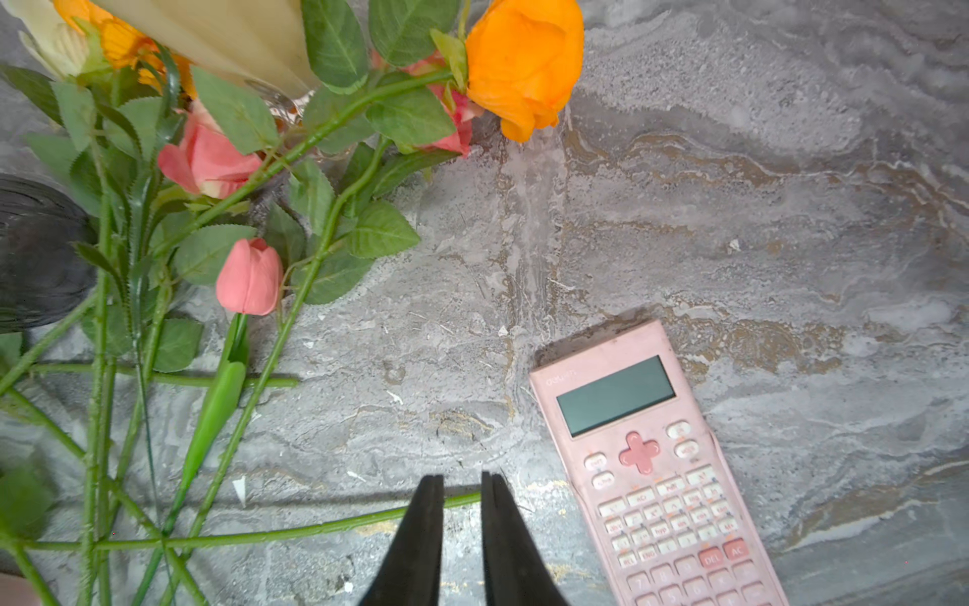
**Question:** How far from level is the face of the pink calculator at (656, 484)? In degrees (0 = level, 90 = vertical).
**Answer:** 1°

